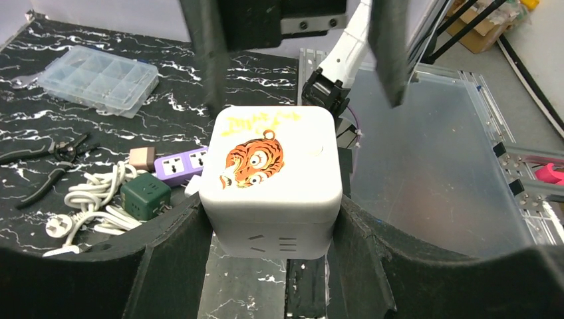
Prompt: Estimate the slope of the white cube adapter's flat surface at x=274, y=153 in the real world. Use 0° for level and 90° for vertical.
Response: 13 deg

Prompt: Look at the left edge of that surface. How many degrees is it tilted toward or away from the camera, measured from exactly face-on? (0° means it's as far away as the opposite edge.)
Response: 5 deg away

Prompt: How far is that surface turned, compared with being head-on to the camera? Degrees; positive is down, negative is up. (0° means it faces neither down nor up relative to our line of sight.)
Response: -42

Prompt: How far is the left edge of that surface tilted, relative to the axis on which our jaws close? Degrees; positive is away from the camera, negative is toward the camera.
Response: 3

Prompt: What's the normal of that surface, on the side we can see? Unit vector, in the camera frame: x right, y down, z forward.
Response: x=-0.04, y=-0.65, z=-0.76

